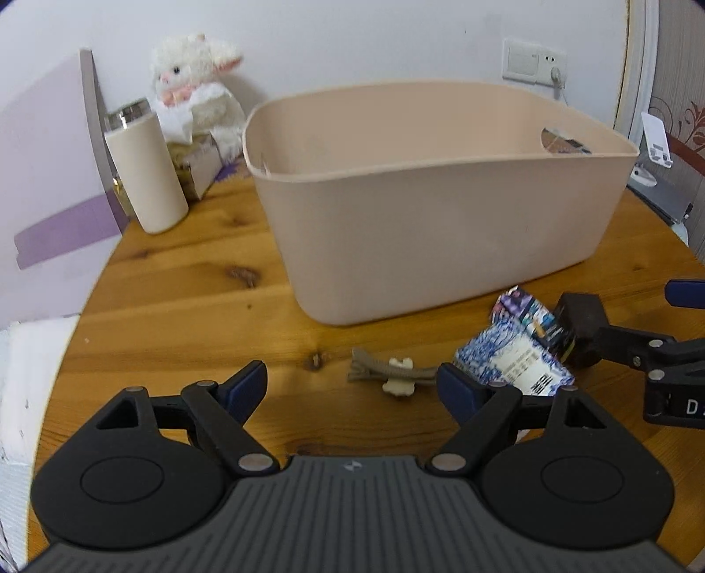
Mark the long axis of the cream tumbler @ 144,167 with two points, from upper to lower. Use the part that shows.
125,105 and 167,229

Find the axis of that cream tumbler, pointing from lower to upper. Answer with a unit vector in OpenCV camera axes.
[-0.04, -0.71, -0.71]

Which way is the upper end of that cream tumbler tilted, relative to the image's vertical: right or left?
left

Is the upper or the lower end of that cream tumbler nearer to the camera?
upper

